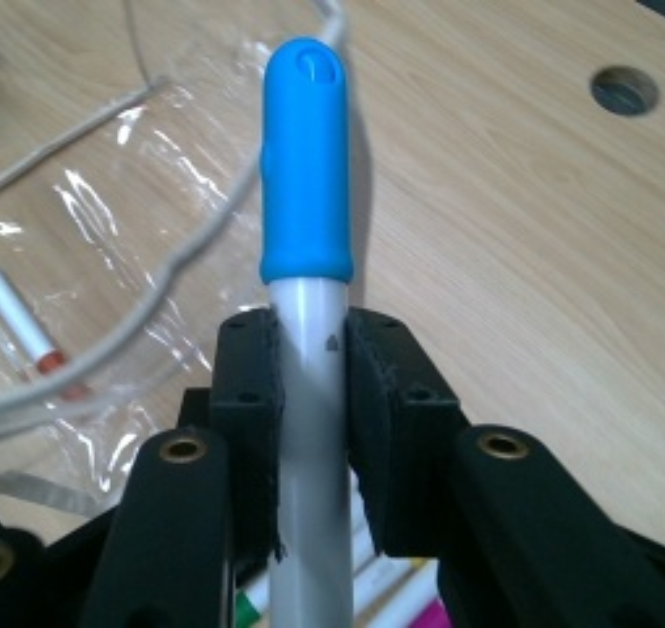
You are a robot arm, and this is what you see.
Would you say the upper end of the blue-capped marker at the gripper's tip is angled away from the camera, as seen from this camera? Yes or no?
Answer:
yes
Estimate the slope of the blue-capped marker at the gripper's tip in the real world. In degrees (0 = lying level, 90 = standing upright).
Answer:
12°
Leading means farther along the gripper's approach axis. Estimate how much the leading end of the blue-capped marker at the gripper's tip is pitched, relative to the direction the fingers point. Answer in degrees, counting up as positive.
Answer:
62
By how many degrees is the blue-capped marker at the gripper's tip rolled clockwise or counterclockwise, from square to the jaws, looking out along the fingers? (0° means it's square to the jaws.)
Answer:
counterclockwise by 1°
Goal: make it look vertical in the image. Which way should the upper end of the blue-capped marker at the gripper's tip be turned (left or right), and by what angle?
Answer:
turn it right by 2°
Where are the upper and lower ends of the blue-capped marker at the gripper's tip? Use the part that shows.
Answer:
(303, 39) and (309, 282)
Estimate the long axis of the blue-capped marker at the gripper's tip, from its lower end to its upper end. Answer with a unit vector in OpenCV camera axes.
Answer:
x=-0.03, y=-0.98, z=0.17
